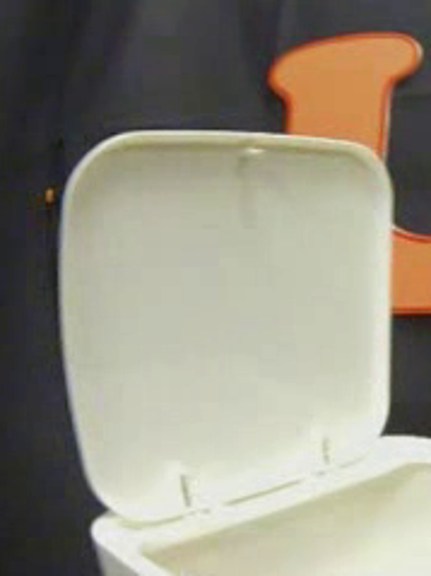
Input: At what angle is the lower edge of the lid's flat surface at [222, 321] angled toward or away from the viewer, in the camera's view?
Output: away by 6°
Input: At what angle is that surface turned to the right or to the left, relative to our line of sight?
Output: right by 33°
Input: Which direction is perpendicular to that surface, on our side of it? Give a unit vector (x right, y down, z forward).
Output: [0.54, 0.05, -0.84]
